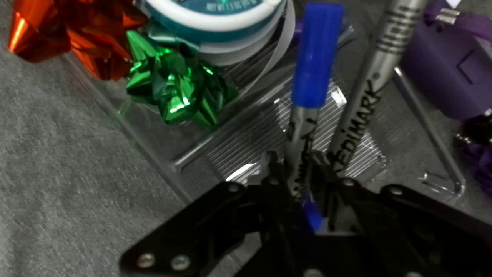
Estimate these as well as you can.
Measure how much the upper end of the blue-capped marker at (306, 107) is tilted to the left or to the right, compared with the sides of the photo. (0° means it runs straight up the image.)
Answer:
right by 10°
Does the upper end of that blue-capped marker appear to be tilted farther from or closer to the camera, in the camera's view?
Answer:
closer
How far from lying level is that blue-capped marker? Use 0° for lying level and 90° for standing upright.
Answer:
23°
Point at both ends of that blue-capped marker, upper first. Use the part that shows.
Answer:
(325, 3) and (289, 200)
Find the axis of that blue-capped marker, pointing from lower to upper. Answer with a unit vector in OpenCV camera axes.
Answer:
[0.04, -0.83, -0.56]
